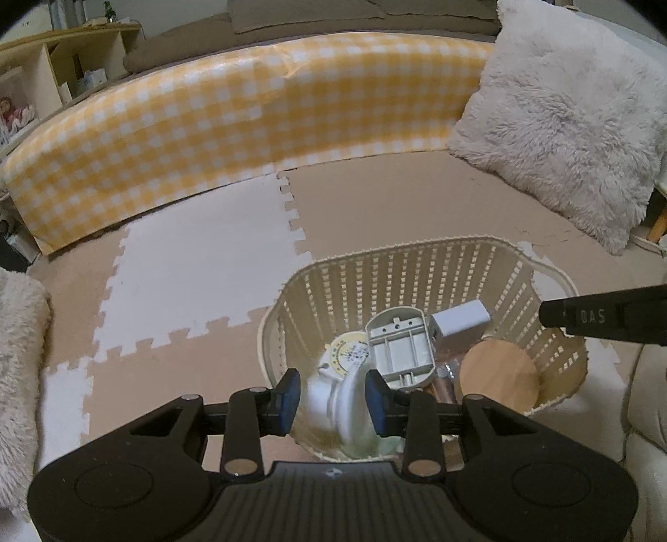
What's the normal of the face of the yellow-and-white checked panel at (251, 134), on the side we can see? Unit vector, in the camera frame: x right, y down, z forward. x=0.26, y=0.78, z=-0.57
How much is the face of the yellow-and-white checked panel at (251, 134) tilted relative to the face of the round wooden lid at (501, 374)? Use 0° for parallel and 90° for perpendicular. 81 degrees
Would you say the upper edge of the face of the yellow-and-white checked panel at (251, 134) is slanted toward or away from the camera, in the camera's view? toward the camera
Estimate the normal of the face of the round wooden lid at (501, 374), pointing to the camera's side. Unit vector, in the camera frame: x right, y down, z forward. x=-0.09, y=-0.69, z=-0.72
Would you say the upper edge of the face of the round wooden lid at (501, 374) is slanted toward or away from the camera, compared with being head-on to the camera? away from the camera
